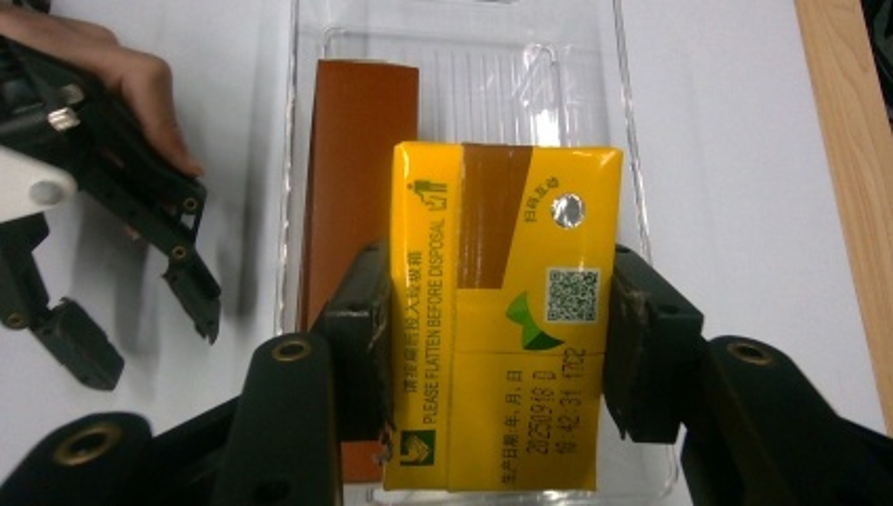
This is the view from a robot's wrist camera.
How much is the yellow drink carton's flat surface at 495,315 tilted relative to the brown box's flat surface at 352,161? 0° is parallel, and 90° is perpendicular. 23 degrees
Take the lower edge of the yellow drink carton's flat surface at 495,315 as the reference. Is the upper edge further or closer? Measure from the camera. Closer
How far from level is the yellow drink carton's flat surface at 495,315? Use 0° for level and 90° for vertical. 22 degrees
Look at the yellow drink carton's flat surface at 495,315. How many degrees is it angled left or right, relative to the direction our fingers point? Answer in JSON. {"direction": "none", "degrees": 0}
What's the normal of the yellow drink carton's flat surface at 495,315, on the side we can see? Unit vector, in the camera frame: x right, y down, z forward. [0.01, 0.15, -0.99]
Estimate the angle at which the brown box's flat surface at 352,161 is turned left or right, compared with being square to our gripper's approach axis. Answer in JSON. {"direction": "right", "degrees": 10}
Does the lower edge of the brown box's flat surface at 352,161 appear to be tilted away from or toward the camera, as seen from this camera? Toward
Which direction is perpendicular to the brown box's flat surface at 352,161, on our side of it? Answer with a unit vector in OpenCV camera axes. [0.16, -0.22, -0.96]
